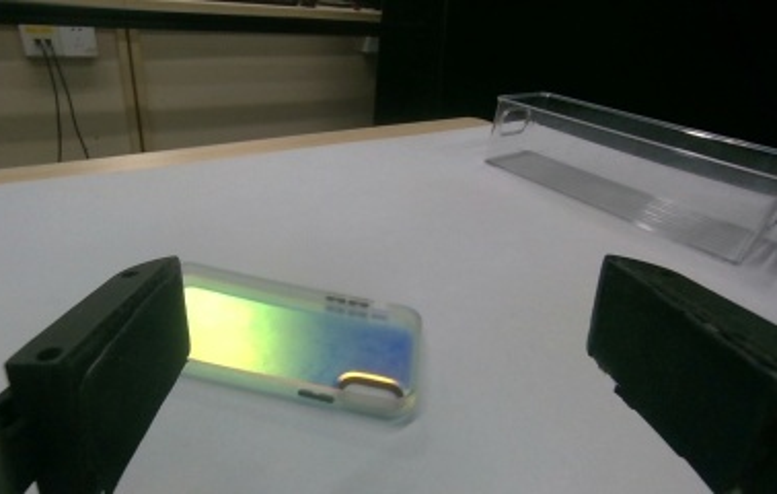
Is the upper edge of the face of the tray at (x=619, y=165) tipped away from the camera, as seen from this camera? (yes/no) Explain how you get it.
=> Normal (right, down, forward): [-0.73, 0.29, -0.61]
Result: no
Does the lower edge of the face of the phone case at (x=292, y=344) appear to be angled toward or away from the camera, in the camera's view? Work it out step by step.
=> Normal (right, down, forward): [0.14, -0.84, -0.52]
Result: toward
